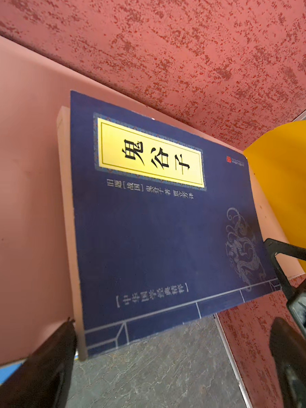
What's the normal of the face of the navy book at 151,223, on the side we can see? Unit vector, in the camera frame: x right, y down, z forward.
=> [0.58, -0.37, -0.73]
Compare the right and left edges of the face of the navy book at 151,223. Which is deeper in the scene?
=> right
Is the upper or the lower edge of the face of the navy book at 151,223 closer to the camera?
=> lower
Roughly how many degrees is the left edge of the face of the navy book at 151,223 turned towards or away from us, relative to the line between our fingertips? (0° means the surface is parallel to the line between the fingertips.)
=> towards by 40°
